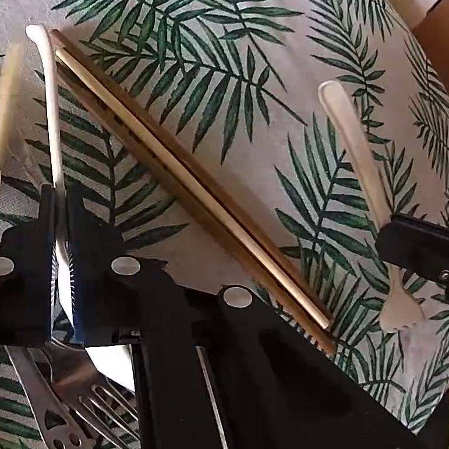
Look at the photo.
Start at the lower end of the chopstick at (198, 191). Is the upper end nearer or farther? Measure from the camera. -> Nearer.
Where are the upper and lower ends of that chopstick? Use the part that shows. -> (44, 40) and (339, 344)
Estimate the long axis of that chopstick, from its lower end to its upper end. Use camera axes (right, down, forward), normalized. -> [-0.68, -0.69, -0.23]
